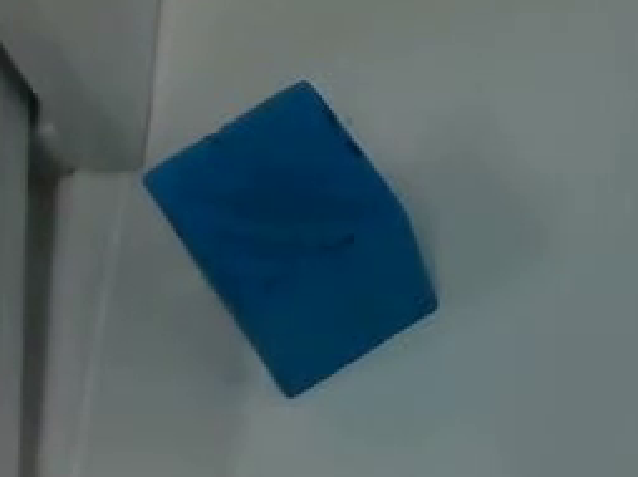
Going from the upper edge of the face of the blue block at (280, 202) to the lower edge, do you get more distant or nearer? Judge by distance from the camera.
nearer
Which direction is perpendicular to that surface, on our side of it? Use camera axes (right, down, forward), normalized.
(-0.19, -0.48, -0.86)
